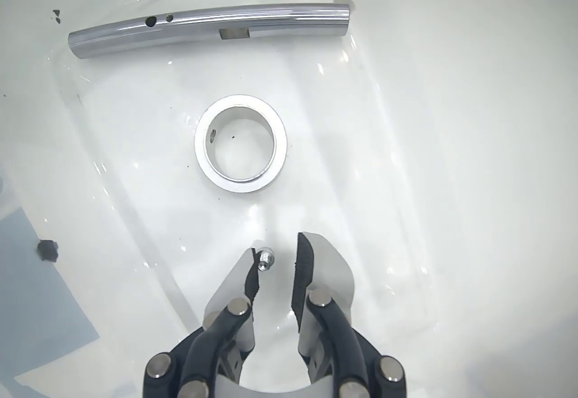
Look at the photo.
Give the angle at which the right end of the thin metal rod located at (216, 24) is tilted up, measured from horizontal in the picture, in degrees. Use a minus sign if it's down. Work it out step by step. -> Ends: right (349, 18); left (70, 48)
Result: 6
